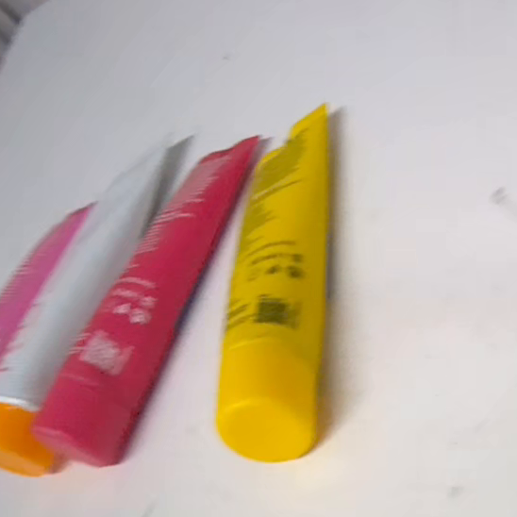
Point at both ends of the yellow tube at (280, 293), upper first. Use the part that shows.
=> (298, 97) and (264, 461)
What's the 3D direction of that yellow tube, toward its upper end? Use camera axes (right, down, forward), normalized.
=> [0.13, -0.64, 0.75]
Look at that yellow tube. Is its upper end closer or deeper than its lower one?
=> deeper
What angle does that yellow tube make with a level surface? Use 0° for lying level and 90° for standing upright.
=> 8°
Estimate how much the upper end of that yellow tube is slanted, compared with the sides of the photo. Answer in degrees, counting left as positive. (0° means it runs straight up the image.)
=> -5
